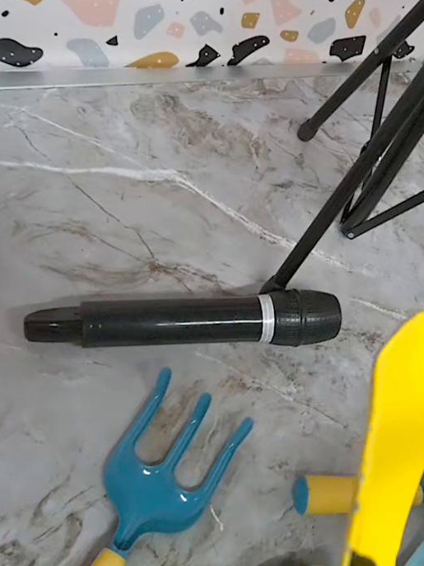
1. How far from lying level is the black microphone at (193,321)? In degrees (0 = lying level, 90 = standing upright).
5°.
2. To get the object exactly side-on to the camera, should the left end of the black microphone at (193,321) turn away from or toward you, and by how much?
Turn it 7° away from me.
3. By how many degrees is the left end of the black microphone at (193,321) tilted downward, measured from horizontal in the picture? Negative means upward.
2
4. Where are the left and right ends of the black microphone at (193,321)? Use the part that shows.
(24,327) and (341,316)
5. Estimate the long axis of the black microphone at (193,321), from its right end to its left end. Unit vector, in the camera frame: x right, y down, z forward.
x=-0.99, y=0.01, z=-0.15
